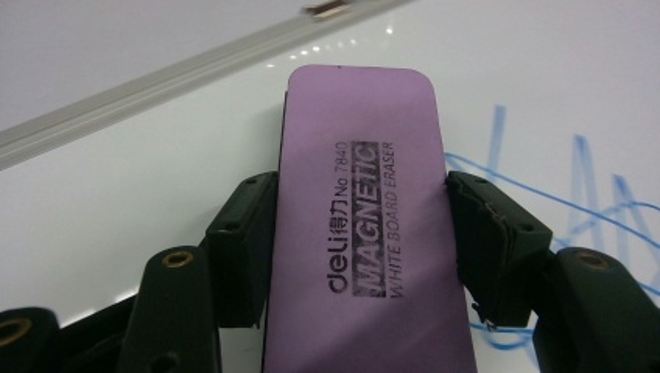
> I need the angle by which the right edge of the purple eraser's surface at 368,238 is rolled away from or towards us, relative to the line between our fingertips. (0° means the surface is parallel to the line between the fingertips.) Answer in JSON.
{"direction": "away", "degrees": 3}
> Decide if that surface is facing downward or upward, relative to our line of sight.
up
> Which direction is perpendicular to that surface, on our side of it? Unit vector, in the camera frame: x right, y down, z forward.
x=0.05, y=-0.41, z=-0.91
